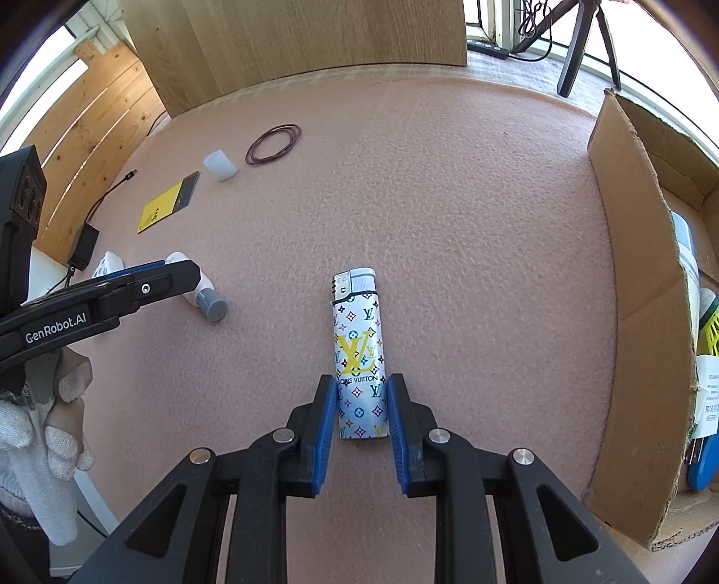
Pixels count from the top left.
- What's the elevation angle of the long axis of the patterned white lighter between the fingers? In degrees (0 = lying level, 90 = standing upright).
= 3 degrees.
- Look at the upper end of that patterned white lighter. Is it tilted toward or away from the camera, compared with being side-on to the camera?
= Away.
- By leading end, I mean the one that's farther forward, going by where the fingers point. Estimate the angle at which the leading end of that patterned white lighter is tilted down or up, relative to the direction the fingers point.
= Up by 53 degrees.
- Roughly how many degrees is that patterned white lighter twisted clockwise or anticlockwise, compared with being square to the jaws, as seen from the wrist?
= Anticlockwise by 5 degrees.
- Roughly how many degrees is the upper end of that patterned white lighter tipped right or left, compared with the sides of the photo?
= Left by 4 degrees.
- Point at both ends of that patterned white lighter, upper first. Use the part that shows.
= <354, 268> and <367, 438>
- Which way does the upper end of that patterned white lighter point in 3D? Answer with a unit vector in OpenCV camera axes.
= x=-0.07, y=-0.90, z=0.43
